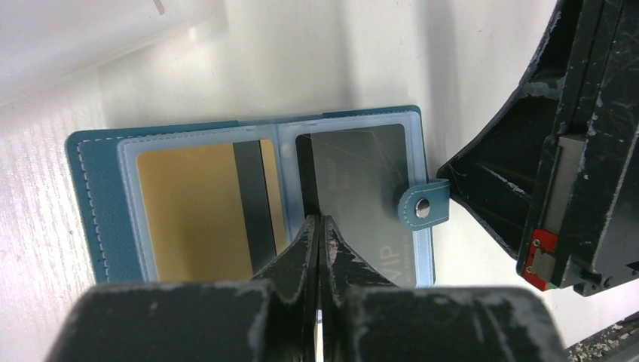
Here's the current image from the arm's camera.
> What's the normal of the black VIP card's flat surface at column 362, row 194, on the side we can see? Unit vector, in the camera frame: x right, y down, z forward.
x=0.34, y=0.10, z=-0.94
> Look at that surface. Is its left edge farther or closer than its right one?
Closer
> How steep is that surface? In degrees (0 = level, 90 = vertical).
2 degrees
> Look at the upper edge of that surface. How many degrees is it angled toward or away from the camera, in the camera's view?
9 degrees toward the camera
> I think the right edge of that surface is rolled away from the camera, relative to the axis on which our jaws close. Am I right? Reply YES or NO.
YES
